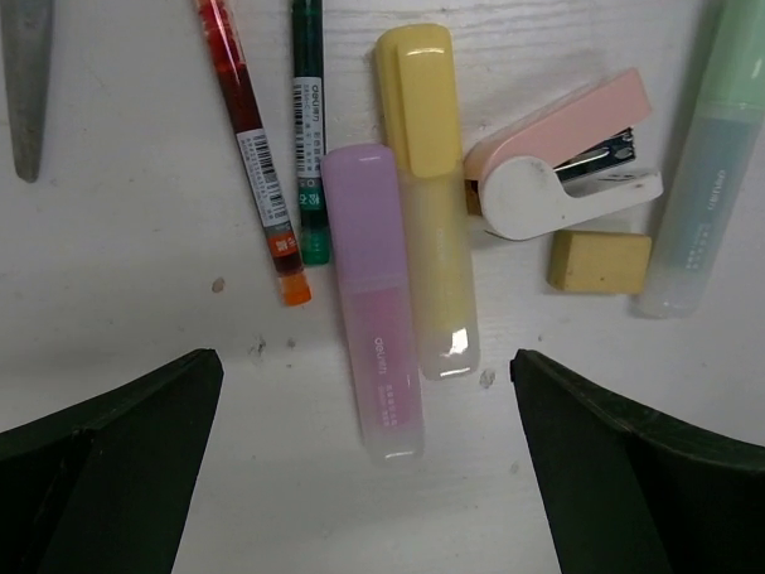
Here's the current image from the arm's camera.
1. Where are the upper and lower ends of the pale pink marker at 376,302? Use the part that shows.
358,144 and 394,458
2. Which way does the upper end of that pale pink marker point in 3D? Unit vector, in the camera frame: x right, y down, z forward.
[-0.10, -0.94, -0.31]
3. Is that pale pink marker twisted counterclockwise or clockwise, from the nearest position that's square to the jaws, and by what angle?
6° counterclockwise
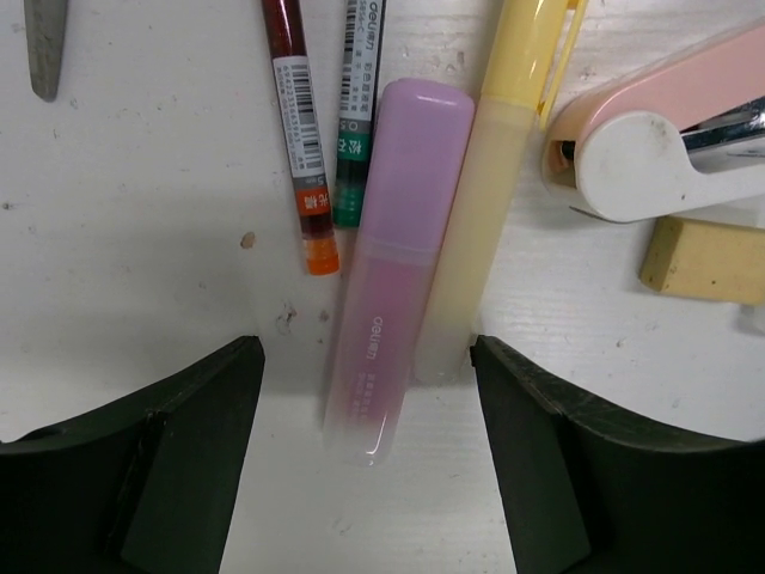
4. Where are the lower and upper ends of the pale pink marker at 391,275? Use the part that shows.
350,462 and 434,82
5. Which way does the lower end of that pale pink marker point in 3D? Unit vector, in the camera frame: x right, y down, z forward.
[-0.20, 0.91, 0.36]
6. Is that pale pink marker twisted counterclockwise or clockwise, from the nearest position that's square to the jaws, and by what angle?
14° clockwise
